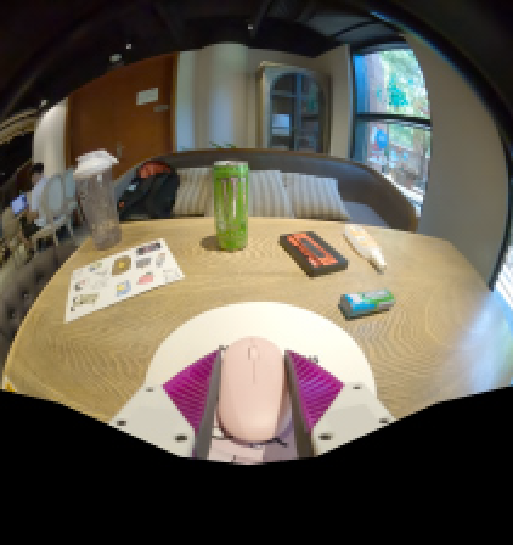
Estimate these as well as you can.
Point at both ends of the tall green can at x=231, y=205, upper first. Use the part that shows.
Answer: x=231, y=161 and x=232, y=249
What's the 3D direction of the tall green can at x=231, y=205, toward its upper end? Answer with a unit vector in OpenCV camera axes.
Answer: (0.04, -0.80, -0.59)
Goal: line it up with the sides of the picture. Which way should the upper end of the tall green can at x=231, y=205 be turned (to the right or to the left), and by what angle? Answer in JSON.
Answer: {"turn": "right", "degrees": 1}
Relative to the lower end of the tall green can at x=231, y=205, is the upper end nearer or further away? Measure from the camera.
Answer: nearer
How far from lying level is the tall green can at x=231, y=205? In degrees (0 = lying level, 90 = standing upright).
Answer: 90°
